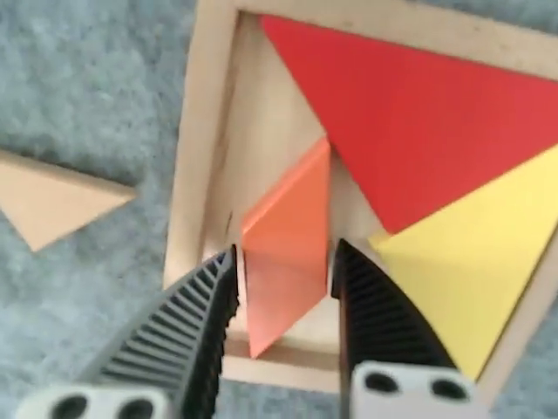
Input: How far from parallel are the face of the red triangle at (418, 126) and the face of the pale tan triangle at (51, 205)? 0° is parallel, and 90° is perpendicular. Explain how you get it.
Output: Normal (right, down, forward): [-0.02, 0.38, -0.93]
Other normal: [0.03, 0.36, -0.93]
Result: 3 degrees
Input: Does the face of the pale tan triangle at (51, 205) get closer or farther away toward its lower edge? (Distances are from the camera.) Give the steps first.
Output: Normal (right, down, forward): [0.03, 0.36, -0.93]
Result: farther away
